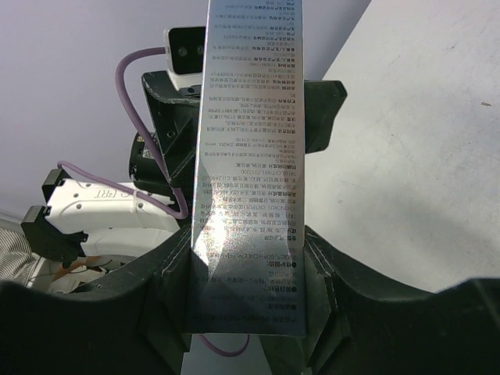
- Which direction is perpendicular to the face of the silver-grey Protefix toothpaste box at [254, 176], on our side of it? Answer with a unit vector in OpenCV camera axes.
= [0.03, -0.26, -0.97]
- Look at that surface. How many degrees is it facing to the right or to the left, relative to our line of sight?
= right by 3°
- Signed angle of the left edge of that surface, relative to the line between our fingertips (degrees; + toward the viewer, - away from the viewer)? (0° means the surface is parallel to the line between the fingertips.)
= 1
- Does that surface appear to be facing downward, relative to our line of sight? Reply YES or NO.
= NO
